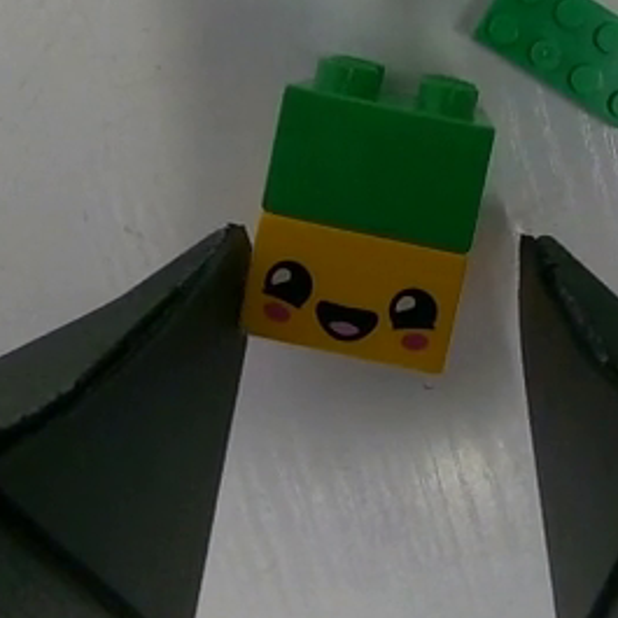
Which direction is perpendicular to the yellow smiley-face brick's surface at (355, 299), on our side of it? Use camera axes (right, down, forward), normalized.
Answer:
x=-0.15, y=0.32, z=-0.94
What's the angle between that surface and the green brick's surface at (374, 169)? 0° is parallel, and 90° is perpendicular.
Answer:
3°
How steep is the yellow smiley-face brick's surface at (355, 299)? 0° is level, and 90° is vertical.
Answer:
1°
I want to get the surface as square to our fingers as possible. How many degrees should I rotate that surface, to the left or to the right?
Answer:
Turn it right by 2°
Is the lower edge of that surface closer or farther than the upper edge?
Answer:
Farther
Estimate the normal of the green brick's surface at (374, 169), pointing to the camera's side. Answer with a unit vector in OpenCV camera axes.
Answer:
x=-0.17, y=0.28, z=-0.95
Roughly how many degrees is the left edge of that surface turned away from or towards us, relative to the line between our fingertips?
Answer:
Away by 3°
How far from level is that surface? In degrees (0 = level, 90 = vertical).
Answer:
2°
